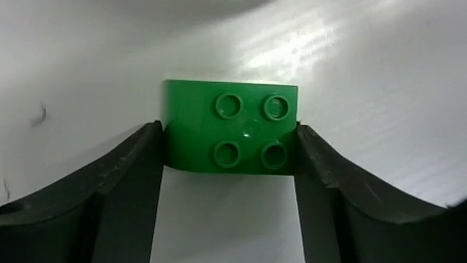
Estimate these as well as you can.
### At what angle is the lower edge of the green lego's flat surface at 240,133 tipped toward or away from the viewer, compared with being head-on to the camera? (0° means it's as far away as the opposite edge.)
4 deg away from the viewer

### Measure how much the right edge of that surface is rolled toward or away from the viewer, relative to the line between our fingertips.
1 deg away from the viewer

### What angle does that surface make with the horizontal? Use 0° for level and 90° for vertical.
6 deg

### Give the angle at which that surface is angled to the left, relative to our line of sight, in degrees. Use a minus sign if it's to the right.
0

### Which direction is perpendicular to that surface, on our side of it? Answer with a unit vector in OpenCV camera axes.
[-0.01, 0.06, -1.00]

